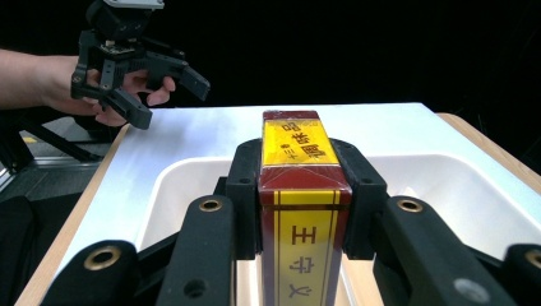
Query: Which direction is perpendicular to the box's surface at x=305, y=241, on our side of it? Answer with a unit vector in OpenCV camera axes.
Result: [0.03, 0.45, -0.89]
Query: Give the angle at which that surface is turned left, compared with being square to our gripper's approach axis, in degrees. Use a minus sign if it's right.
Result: -1
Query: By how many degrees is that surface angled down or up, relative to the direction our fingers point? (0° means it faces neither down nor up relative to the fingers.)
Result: Down by 6 degrees
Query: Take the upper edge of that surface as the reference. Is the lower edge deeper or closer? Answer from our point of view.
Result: Deeper
